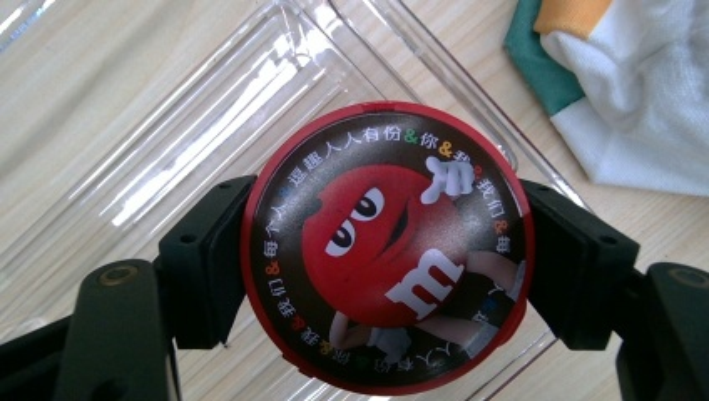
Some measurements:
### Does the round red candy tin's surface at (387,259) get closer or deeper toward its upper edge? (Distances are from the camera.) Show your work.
Normal (right, down, forward): x=-0.03, y=0.09, z=-1.00
Result: closer

